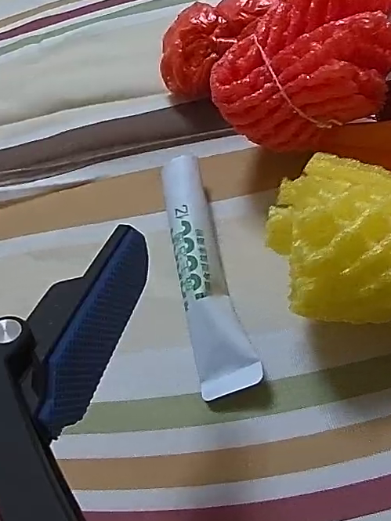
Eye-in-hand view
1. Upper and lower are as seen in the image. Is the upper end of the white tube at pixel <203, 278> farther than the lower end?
Yes.
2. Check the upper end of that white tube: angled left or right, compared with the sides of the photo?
Left.
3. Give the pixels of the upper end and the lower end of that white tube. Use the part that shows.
<176, 156> and <236, 397>
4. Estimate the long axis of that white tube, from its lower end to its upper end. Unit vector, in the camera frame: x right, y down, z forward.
x=-0.20, y=-0.90, z=0.38
